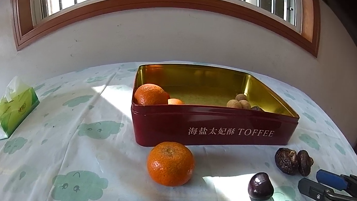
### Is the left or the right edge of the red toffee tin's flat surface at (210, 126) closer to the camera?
Left.

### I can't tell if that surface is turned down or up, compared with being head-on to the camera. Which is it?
Down.

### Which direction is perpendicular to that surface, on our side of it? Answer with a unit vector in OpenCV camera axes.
x=0.15, y=0.43, z=-0.89

